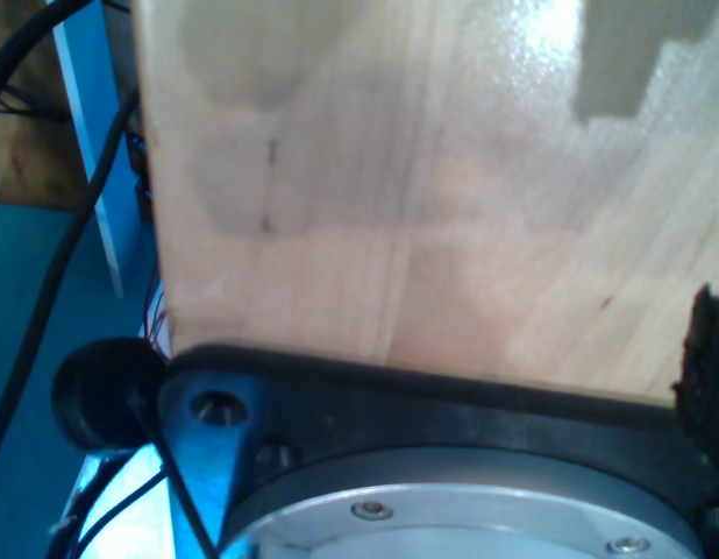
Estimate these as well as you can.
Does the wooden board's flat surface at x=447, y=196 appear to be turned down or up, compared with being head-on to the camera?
down
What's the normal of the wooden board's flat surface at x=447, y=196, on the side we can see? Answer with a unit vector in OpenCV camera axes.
x=-0.07, y=0.68, z=-0.73
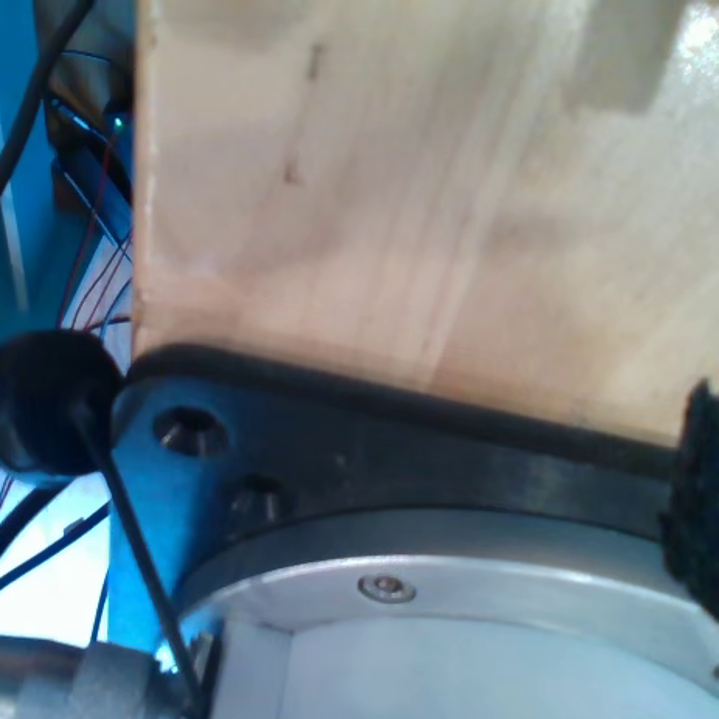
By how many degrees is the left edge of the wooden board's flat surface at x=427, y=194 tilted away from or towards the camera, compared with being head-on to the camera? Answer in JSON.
{"direction": "away", "degrees": 3}
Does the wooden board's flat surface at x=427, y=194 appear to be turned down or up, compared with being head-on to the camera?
down
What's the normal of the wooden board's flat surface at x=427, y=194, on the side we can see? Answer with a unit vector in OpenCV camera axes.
x=-0.11, y=0.71, z=-0.69
